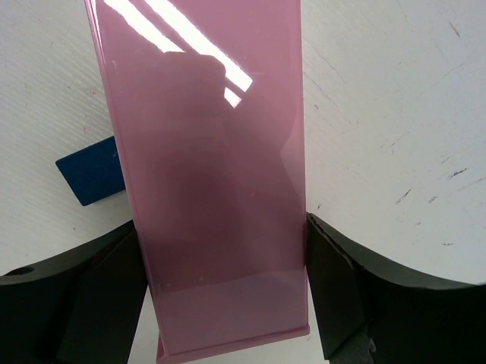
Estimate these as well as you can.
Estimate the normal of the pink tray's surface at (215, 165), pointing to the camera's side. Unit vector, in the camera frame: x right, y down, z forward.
(0.17, 0.27, -0.95)
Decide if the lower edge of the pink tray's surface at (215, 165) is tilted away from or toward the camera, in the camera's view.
away
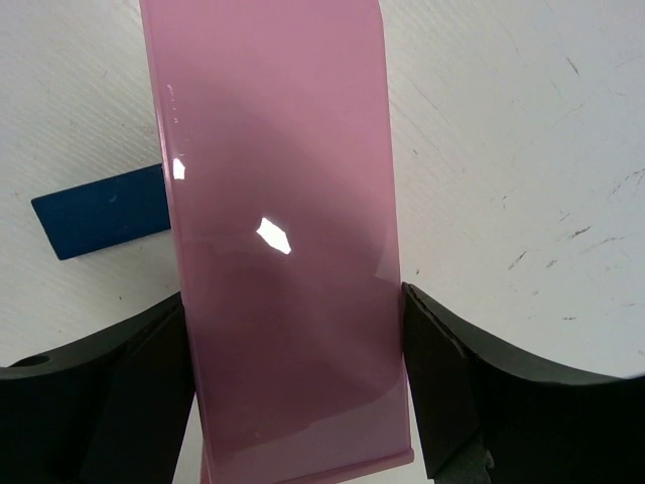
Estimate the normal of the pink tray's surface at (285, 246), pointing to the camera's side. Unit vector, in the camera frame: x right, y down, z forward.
(0.27, 0.13, -0.96)
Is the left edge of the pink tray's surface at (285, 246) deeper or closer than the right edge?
closer
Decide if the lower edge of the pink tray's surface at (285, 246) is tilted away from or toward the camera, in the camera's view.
away
